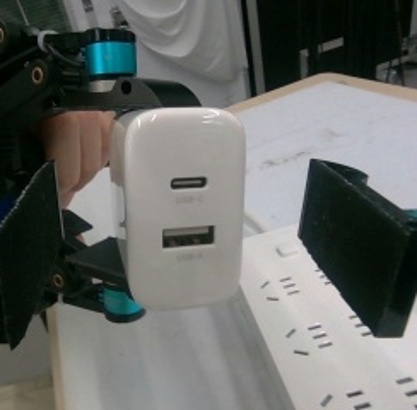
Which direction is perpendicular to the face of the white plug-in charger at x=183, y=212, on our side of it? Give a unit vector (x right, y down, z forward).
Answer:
x=0.23, y=0.31, z=-0.92
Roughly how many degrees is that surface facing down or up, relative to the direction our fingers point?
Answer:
1° down.
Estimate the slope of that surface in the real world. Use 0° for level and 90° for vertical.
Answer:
78°.
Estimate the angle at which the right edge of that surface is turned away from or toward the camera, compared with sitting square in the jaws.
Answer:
5° away from the camera.
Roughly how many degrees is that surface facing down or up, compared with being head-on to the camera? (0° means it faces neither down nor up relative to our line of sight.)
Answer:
20° down.
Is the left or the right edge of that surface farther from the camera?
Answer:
The right edge.
